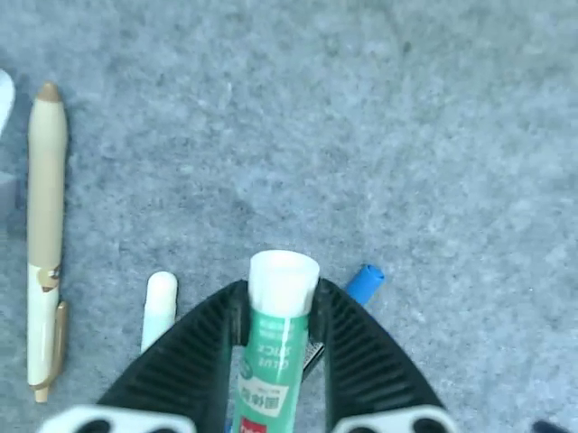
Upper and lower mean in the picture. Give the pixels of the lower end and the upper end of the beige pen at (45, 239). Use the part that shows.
(46, 401) and (45, 81)
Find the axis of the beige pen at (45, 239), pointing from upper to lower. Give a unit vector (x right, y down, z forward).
x=-0.24, y=0.88, z=0.40
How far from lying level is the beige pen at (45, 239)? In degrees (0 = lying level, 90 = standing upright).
0 degrees
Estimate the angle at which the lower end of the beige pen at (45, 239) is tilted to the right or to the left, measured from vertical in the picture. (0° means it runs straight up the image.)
0 degrees
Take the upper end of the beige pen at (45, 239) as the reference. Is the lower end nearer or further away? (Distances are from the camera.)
further away
